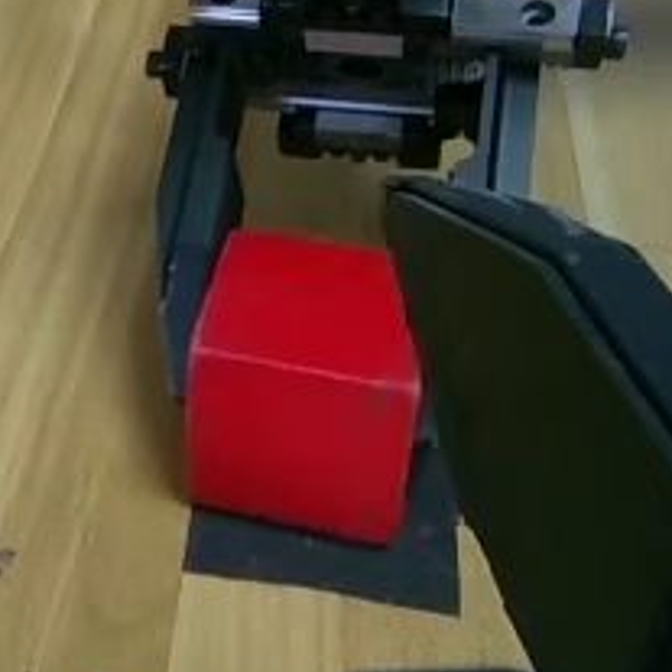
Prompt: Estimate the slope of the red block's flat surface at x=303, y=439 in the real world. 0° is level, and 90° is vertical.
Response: 85°

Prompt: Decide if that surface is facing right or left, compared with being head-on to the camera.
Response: Left

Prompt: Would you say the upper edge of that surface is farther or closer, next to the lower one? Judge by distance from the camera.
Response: Closer

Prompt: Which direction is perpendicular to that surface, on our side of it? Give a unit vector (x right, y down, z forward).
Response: x=-0.14, y=0.59, z=-0.80

